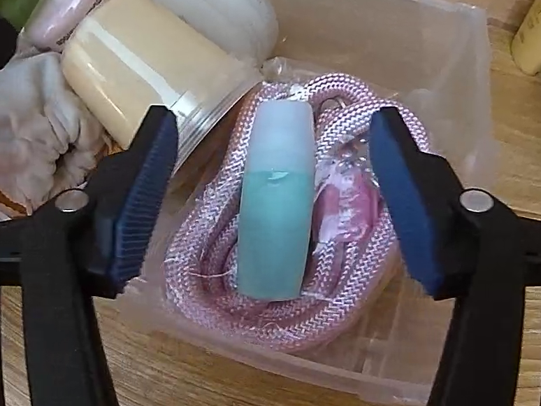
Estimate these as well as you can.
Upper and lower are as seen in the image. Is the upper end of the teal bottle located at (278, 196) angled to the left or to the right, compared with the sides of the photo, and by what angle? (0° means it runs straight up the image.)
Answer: right by 3°
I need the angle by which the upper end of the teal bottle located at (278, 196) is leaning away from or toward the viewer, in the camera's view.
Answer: away by 8°
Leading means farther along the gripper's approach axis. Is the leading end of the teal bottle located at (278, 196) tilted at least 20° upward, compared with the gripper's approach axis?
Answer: yes
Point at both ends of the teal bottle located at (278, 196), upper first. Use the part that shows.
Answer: (284, 89) and (271, 301)
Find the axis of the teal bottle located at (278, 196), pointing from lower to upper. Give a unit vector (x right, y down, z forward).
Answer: [0.06, -0.99, 0.11]
